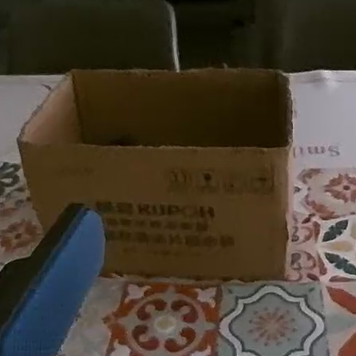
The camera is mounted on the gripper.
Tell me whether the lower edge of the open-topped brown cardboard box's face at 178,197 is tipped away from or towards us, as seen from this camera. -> away
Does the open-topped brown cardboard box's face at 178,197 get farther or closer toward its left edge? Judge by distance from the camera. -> farther
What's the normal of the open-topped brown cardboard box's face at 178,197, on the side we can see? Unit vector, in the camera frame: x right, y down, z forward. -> (-0.15, 0.60, -0.79)
